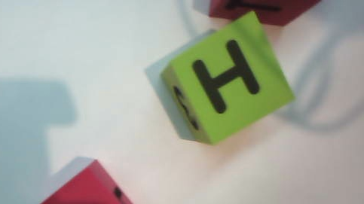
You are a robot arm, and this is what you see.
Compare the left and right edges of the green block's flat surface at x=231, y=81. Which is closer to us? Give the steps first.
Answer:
Normal (right, down, forward): [0.15, -0.07, -0.99]
Result: The left edge.
